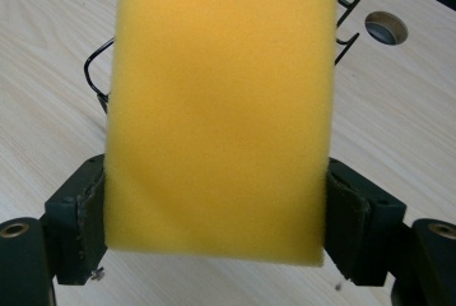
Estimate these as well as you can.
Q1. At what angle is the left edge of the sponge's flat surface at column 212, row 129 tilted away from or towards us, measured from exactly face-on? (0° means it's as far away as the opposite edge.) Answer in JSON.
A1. {"direction": "towards", "degrees": 3}

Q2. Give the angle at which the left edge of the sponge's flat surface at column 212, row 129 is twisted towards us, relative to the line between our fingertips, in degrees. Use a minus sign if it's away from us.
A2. -3

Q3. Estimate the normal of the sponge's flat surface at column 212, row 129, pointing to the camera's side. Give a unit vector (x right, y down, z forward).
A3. x=0.10, y=0.01, z=-0.99

